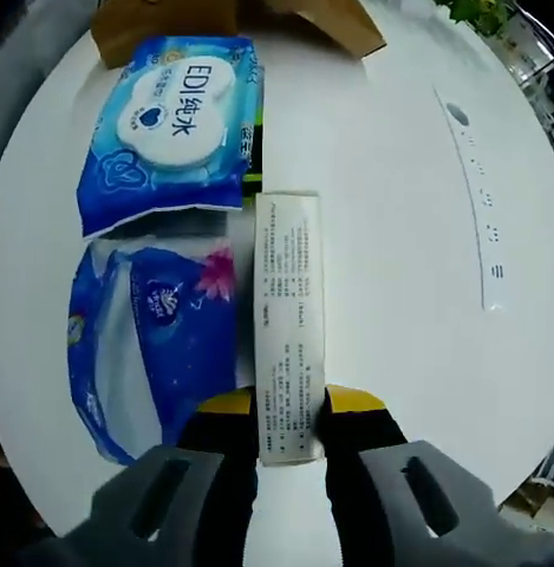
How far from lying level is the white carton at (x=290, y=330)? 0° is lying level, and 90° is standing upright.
2°
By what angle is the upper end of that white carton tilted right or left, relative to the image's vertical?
right by 1°
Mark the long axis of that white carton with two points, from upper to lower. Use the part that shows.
(x=292, y=191) and (x=288, y=466)
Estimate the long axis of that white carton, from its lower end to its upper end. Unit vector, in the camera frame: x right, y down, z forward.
x=0.02, y=-0.99, z=0.11
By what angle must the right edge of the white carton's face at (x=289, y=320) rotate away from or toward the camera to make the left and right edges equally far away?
turn it toward the camera by 5°
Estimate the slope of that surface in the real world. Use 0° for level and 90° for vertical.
5°
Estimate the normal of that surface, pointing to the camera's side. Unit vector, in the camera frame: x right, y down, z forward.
x=0.03, y=-0.07, z=-1.00
